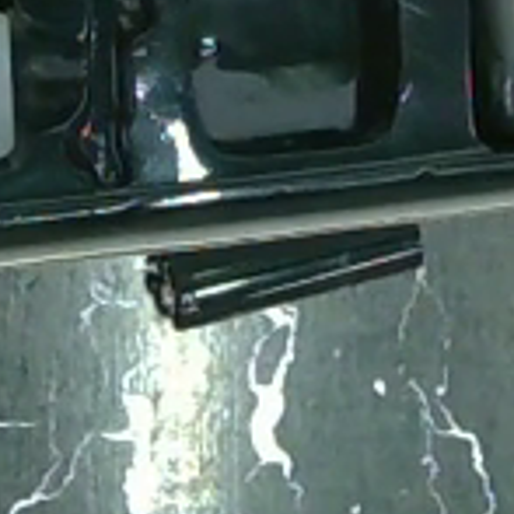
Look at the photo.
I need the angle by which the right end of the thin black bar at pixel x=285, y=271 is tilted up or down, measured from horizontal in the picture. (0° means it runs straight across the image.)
12° up
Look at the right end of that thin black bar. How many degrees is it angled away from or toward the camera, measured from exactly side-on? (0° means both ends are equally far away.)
17° away
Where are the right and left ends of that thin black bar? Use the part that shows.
x=420, y=243 and x=147, y=299
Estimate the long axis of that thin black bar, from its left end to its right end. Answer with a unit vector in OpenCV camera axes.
(0.95, -0.17, 0.26)
